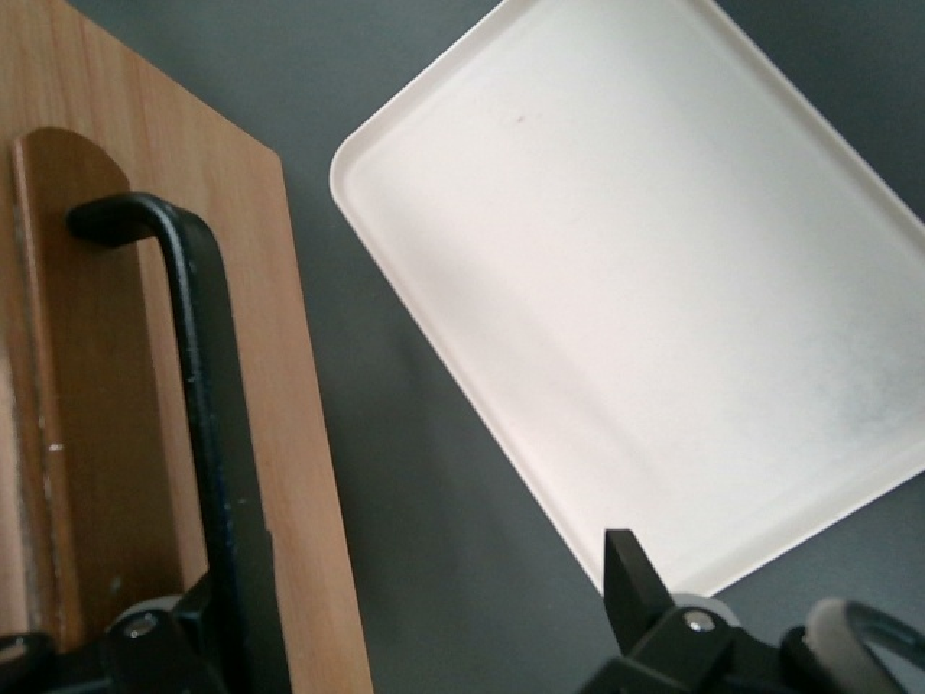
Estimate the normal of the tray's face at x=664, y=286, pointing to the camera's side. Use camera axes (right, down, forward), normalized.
(-0.27, -0.03, -0.96)
